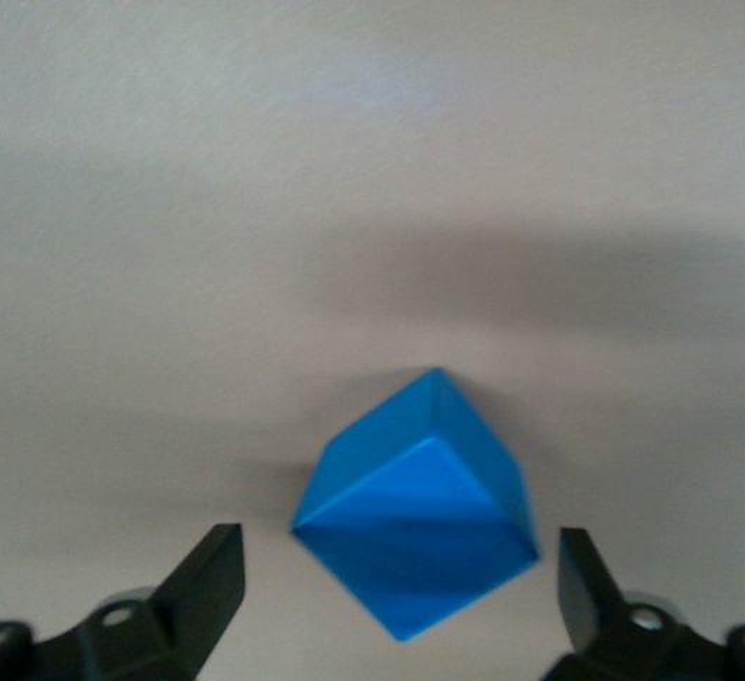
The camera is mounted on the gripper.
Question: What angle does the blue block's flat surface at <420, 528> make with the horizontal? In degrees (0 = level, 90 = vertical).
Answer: 1 degree

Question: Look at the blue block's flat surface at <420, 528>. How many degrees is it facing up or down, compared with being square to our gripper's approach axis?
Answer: 12 degrees down

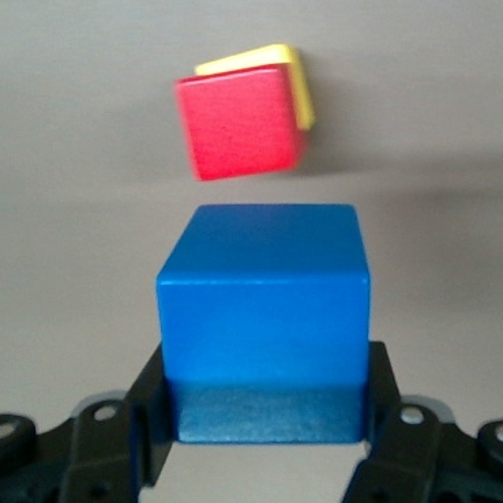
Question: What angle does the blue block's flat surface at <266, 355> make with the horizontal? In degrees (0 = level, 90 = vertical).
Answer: 5 degrees

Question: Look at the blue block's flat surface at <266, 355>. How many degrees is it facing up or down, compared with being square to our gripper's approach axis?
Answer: 4 degrees down

